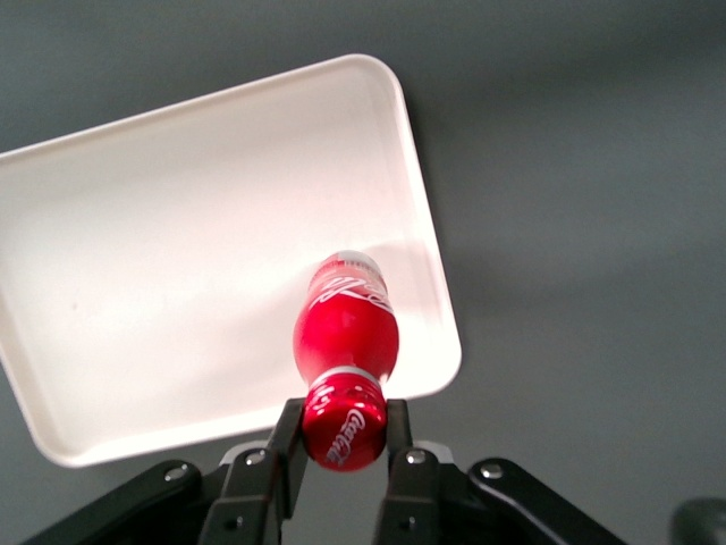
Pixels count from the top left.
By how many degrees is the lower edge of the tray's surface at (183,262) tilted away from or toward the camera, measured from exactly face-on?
Away by 9°

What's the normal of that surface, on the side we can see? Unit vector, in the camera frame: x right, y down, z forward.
[-0.05, 0.17, -0.98]

